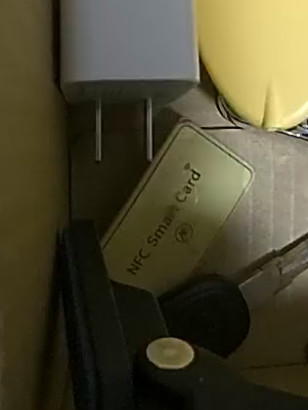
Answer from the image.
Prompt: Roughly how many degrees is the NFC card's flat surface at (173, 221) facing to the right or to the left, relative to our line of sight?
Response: 27° right.

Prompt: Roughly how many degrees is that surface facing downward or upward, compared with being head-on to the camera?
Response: 15° down.

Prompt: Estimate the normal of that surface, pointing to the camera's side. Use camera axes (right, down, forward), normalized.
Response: [0.41, 0.21, -0.89]

